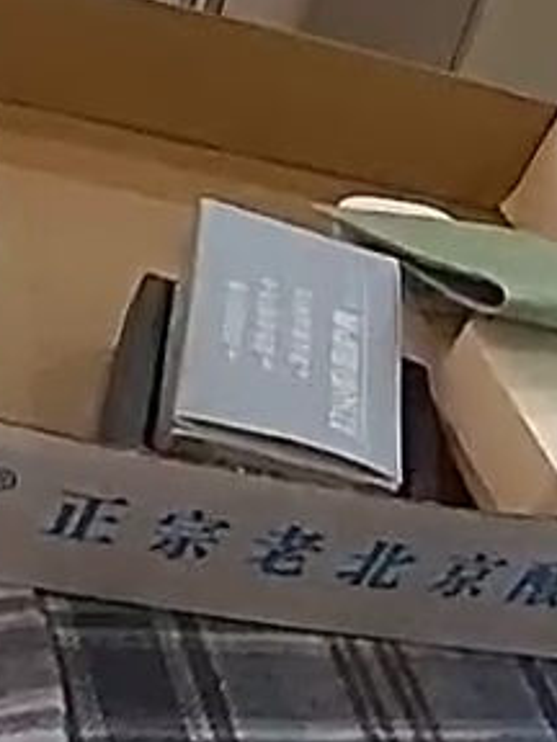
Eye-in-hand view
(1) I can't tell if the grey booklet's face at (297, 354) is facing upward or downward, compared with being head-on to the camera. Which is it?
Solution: Upward.
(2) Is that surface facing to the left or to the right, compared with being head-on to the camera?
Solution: To the right.
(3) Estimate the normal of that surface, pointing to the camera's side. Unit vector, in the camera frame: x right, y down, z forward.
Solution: x=0.34, y=-0.65, z=-0.68
